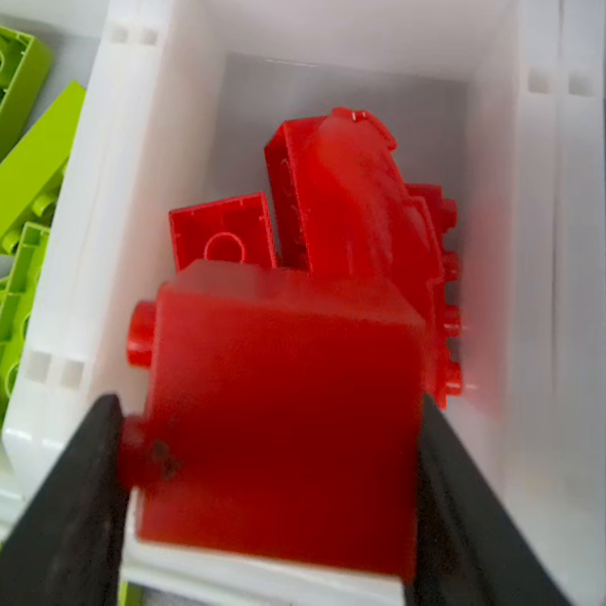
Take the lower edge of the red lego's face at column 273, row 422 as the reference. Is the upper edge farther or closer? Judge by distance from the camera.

Closer

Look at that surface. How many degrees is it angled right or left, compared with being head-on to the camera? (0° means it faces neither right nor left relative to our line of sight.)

Left by 3 degrees

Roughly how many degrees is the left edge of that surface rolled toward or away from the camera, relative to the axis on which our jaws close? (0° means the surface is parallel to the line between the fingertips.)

Away by 4 degrees

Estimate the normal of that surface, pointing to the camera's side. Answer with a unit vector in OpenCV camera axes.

[0.00, 0.19, -0.98]

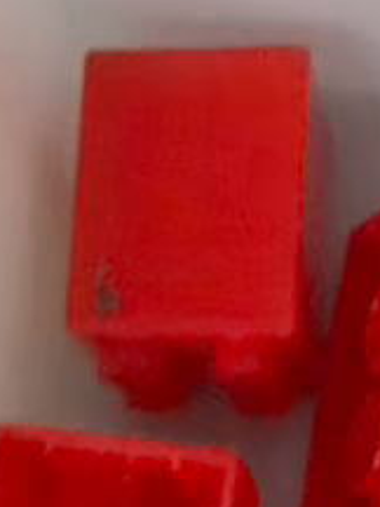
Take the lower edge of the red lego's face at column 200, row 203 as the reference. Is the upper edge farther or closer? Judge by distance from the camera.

Farther

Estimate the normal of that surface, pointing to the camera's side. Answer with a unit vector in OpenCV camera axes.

[-0.18, -0.30, -0.94]

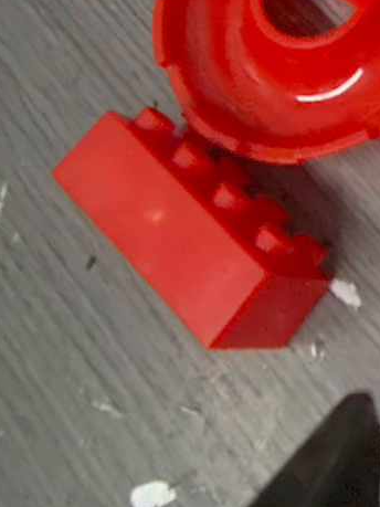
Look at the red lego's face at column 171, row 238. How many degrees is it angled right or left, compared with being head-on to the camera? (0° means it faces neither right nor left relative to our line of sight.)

Left by 36 degrees

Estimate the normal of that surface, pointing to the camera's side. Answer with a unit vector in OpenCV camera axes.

[-0.57, -0.13, -0.81]

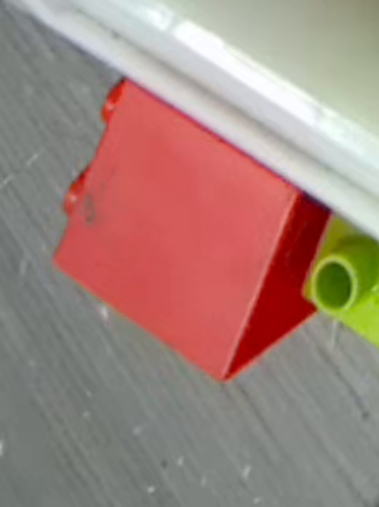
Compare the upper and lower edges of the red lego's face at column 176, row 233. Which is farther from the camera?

Lower

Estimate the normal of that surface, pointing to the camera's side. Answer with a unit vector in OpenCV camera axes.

[-0.62, 0.30, -0.73]

